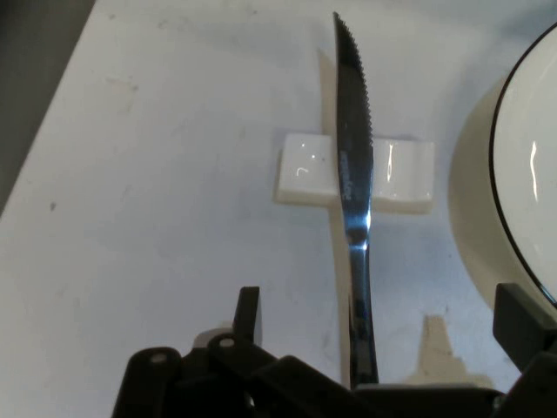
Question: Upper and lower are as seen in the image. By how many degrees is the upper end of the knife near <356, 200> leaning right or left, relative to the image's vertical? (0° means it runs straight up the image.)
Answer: Left by 2°.

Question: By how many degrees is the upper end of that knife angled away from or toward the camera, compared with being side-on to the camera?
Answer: Away by 15°.

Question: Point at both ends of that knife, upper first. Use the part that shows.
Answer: <349, 11> and <364, 388>

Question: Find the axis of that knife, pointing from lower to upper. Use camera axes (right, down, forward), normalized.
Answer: [-0.01, -0.98, 0.22]

